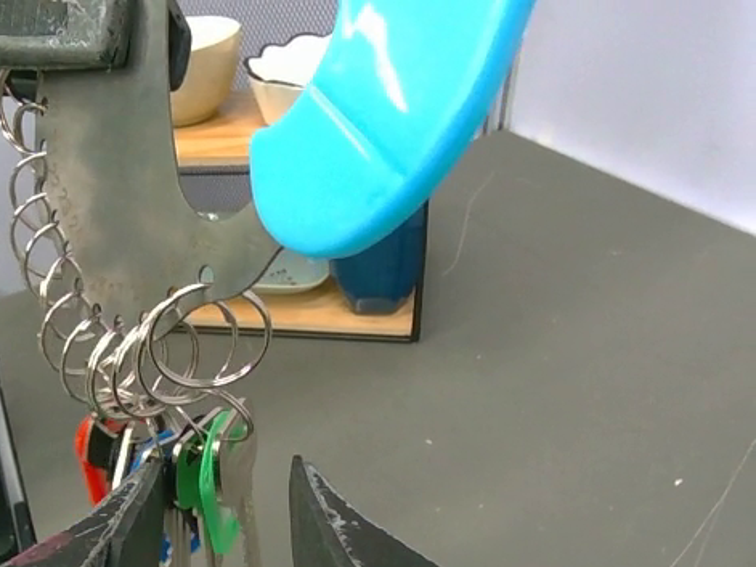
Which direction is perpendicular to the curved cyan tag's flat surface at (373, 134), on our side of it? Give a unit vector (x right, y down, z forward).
x=-0.57, y=-0.05, z=-0.82
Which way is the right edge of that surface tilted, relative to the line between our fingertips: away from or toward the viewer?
Toward.
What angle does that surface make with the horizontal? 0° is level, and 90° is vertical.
60 degrees.
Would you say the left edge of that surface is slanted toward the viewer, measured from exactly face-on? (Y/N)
N
